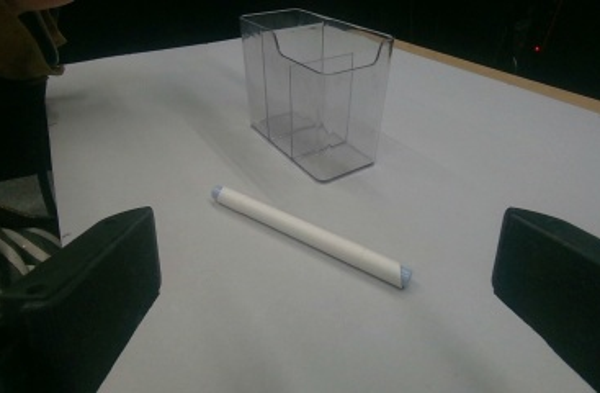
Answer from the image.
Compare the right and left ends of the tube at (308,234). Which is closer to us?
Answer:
right
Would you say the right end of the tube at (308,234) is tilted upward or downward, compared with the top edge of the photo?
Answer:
down
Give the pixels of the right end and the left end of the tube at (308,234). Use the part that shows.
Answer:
(409,279) and (212,190)
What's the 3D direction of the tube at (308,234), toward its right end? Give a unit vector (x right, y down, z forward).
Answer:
x=0.84, y=0.34, z=-0.43
